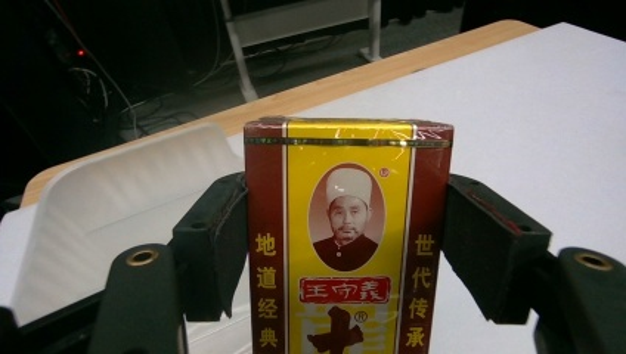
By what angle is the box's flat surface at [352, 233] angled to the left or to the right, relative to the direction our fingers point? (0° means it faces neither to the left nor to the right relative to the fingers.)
0 degrees
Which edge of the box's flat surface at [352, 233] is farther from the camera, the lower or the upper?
lower
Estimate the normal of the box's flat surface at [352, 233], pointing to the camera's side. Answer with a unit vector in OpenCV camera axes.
[0.00, 0.17, -0.99]
